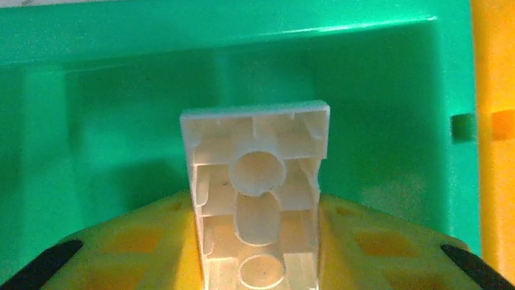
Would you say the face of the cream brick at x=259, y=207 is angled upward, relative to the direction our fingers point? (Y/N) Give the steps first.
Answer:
Normal (right, down, forward): (0.01, 0.24, -0.97)
Fingers: (0.01, -0.59, 0.81)
Result: Y
